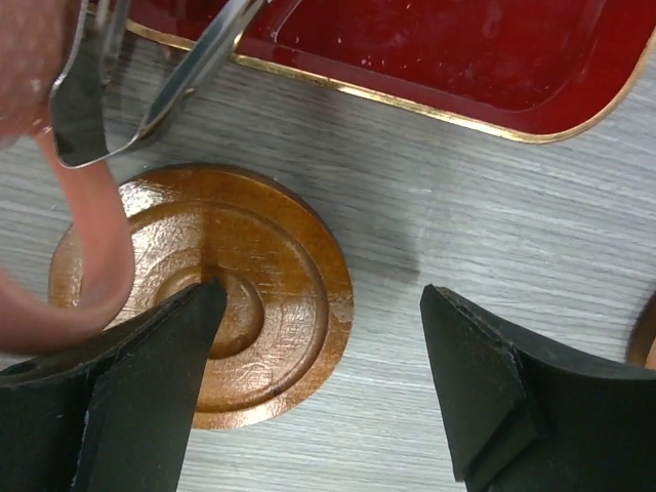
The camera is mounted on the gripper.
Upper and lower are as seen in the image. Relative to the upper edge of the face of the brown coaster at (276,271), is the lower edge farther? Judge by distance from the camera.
yes

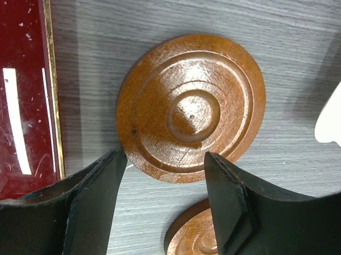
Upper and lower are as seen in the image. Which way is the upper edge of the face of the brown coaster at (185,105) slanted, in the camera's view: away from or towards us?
towards us

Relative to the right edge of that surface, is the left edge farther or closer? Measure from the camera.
closer

